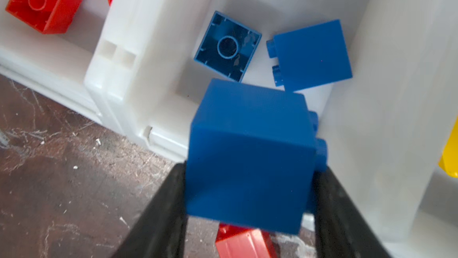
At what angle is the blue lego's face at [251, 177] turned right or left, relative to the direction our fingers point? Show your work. Normal (right, down, forward): (-0.12, 0.44, -0.89)
Fingers: (0.04, -0.73, 0.68)
Result: 5° left.
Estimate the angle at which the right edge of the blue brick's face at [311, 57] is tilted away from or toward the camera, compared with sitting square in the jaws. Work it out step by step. Normal (right, down, forward): (-0.13, 0.33, -0.93)
Line between the fingertips: (1.00, 0.00, -0.05)
Result: 5° toward the camera.
